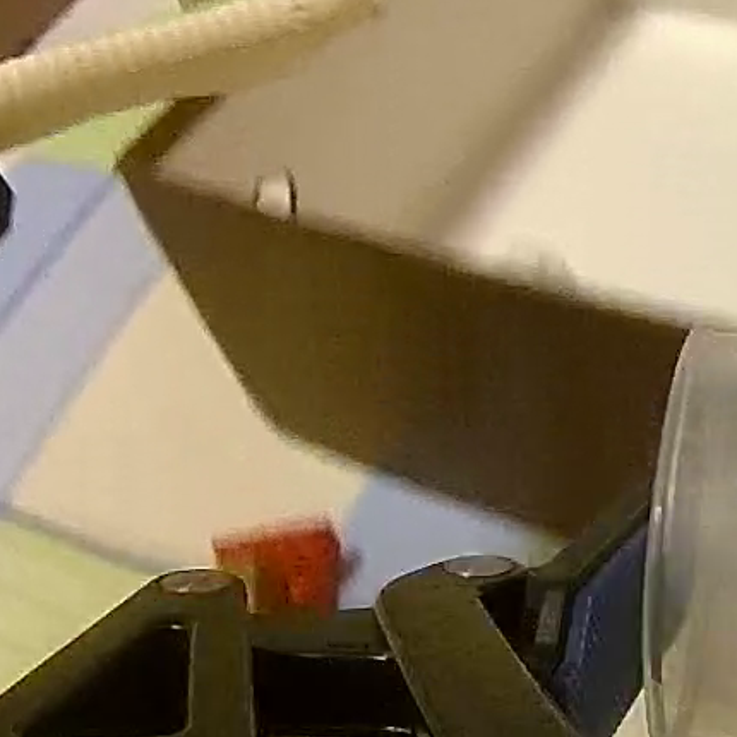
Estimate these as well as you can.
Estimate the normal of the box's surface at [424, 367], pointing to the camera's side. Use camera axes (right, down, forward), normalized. [-0.56, 0.74, -0.38]
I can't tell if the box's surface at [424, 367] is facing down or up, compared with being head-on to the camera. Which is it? Down.
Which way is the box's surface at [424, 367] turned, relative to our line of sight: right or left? Left.
